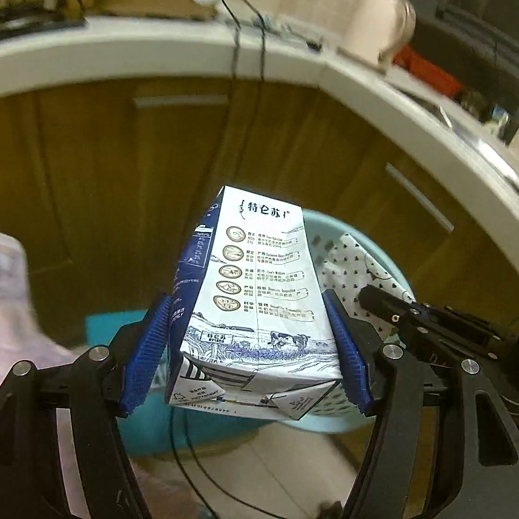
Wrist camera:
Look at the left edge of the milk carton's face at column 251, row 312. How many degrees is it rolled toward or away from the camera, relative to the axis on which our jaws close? Toward by 9 degrees
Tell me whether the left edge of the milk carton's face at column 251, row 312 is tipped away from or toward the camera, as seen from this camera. Toward
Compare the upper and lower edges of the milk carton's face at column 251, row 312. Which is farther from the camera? Upper
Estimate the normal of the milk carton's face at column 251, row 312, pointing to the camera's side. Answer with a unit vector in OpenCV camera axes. x=0.20, y=-0.78, z=-0.59
